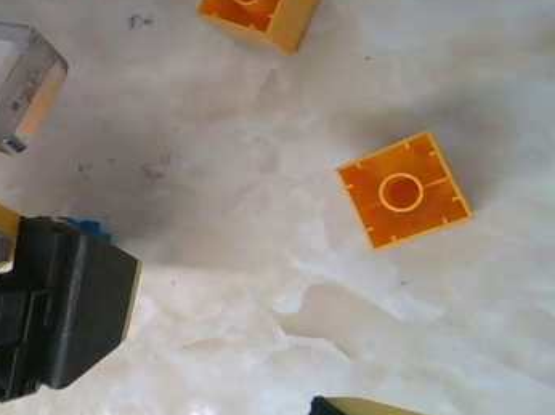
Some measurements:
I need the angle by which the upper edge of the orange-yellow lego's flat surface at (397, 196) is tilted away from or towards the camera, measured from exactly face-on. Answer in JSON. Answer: {"direction": "away", "degrees": 1}
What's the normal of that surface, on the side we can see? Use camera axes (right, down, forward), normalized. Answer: x=-0.28, y=-0.01, z=-0.96
